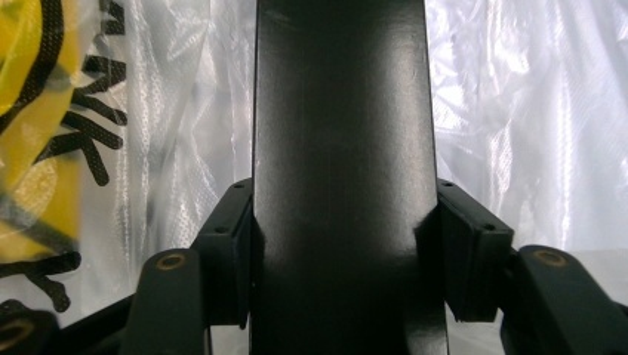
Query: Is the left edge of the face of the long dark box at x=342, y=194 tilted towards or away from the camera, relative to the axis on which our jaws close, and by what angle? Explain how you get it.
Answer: Normal (right, down, forward): x=-0.01, y=-0.16, z=-0.99
Line between the fingertips: x=1.00, y=0.01, z=0.01
Result: 1 degree away from the camera
